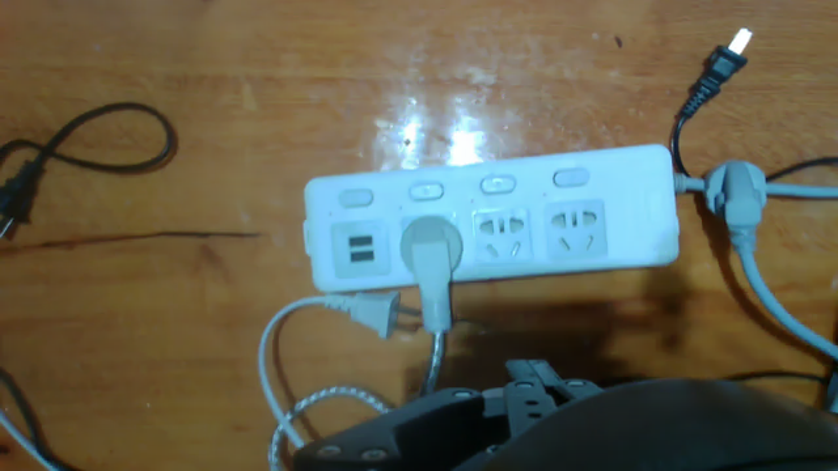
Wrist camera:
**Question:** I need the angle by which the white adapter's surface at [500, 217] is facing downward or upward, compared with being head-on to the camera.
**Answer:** Down by 2°.

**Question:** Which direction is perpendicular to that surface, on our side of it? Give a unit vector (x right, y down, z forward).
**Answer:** (-0.07, 0.07, -1.00)

